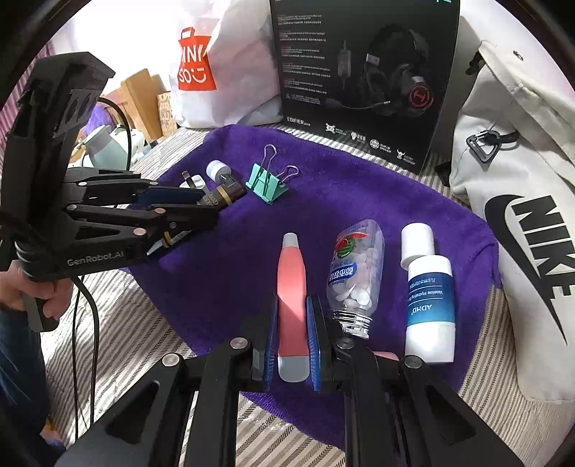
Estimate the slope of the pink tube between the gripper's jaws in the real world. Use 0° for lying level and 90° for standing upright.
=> 1°.
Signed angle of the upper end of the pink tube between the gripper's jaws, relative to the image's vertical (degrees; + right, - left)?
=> -2
